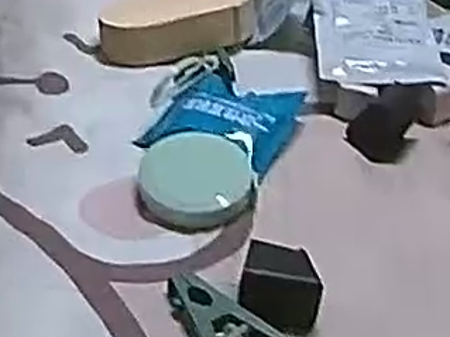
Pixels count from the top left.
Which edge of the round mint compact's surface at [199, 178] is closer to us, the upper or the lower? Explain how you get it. Normal (right, down, forward): x=0.04, y=-0.68, z=-0.73
Result: the lower edge
